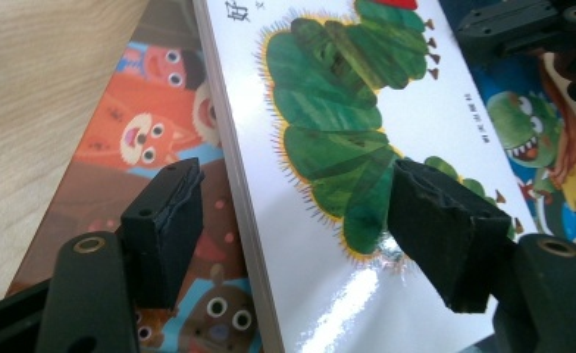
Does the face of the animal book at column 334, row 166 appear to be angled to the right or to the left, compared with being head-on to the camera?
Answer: right
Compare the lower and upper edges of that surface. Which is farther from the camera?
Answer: upper
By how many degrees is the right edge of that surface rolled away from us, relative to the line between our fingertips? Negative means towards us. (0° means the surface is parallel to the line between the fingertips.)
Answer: 21
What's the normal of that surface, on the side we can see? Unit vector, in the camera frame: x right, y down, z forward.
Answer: (0.43, -0.28, -0.86)
